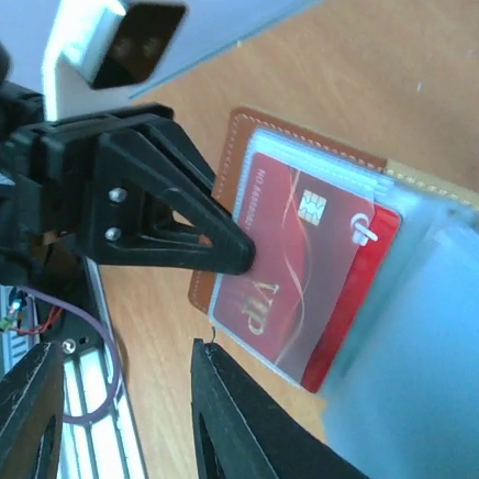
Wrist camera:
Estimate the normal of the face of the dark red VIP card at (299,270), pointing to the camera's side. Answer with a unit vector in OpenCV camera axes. x=-0.60, y=0.31, z=-0.74
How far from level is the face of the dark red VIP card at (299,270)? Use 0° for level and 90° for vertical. 52°
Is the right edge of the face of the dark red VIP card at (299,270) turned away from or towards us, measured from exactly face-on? towards
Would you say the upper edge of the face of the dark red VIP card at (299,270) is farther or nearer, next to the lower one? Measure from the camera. nearer
